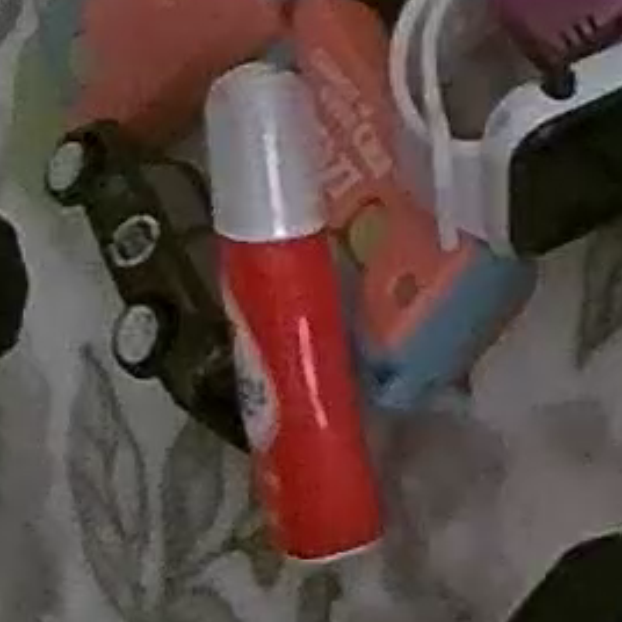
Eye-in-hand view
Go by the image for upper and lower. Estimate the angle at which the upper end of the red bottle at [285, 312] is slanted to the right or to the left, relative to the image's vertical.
to the left by 9°
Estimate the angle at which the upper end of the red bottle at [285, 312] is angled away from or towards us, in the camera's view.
towards us by 10°
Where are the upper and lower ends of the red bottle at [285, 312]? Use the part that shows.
[258, 63] and [336, 558]
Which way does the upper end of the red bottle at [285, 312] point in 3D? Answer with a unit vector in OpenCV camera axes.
x=-0.13, y=-0.98, z=-0.17
